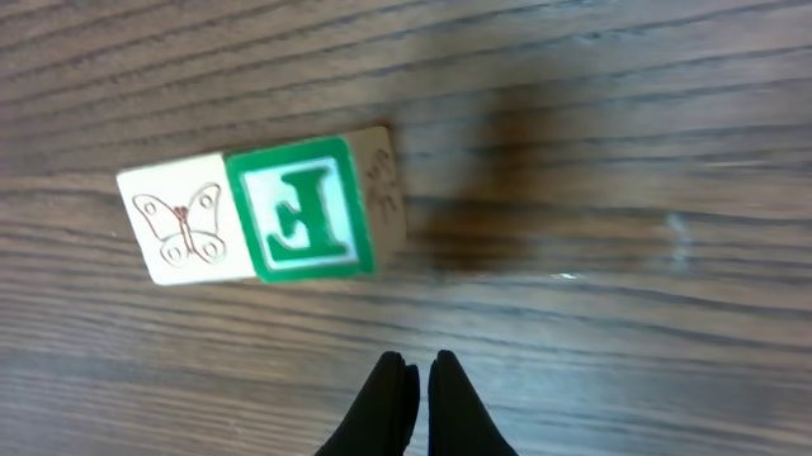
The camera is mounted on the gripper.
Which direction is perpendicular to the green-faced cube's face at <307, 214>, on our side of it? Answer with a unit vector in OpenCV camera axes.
(-0.23, 0.27, -0.94)
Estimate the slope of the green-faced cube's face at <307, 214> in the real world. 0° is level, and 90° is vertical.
1 degree
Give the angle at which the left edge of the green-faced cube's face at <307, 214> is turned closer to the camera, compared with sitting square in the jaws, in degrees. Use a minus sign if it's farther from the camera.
-13
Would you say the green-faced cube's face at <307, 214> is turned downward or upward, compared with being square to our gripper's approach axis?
Up
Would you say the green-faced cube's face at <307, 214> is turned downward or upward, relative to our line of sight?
Down
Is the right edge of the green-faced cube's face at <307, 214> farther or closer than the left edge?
Closer
